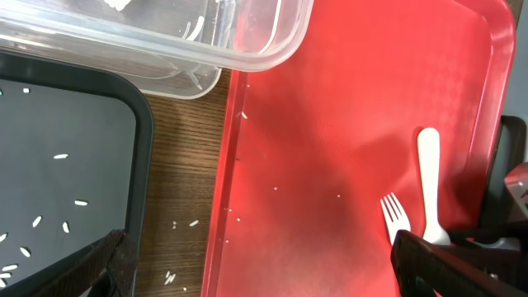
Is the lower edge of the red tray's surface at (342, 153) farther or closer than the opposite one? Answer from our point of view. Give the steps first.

Normal (right, down, forward): x=0.37, y=0.12, z=-0.92
Result: farther

